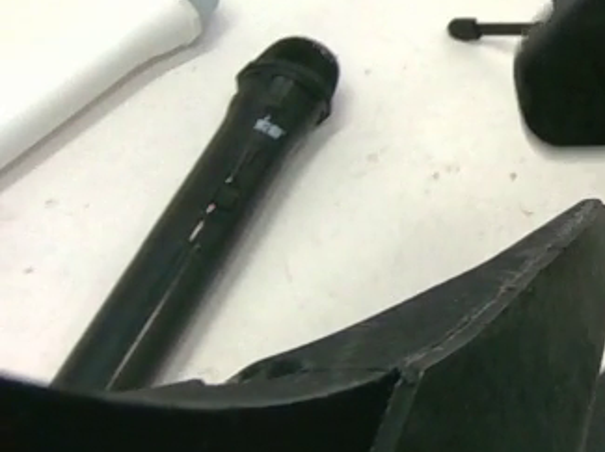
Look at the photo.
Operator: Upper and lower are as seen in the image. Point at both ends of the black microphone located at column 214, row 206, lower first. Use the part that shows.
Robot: column 91, row 395 and column 318, row 43
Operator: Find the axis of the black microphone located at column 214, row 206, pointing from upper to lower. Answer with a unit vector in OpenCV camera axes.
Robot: [-0.36, 0.81, -0.47]
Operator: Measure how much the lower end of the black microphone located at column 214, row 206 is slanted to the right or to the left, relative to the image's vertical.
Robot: 33 degrees to the left
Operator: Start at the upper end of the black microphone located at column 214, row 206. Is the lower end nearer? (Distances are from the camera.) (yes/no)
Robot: yes
